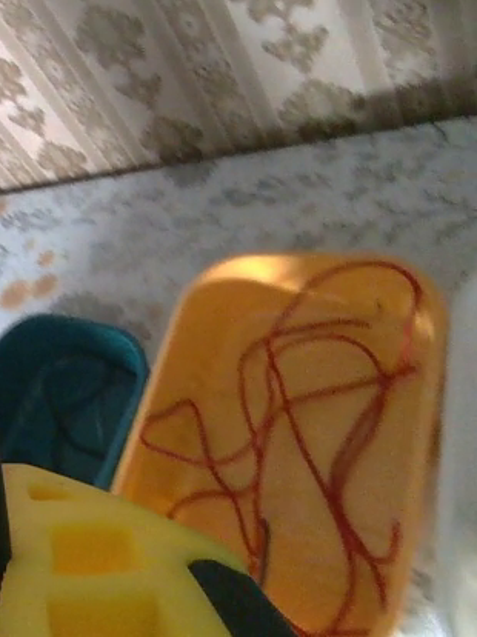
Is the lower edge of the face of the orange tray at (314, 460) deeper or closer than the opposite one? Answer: Closer
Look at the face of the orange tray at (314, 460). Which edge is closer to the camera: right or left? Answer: Right
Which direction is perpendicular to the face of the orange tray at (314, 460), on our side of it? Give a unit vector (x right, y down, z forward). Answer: [-0.33, -0.48, -0.81]
